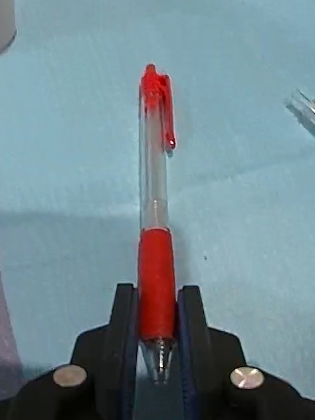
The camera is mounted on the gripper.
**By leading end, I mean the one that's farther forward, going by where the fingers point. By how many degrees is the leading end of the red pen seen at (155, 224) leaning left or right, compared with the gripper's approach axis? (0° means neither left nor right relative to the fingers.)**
Left by 1 degree

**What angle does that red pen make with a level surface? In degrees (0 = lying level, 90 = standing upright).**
6 degrees

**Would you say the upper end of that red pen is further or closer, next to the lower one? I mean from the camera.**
Further

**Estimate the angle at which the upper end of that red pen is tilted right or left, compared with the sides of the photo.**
0 degrees

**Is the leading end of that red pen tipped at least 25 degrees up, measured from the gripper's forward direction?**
Yes

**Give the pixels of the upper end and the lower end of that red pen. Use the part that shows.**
(155, 64) and (156, 383)

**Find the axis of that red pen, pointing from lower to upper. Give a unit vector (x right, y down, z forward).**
[-0.01, -0.80, 0.60]

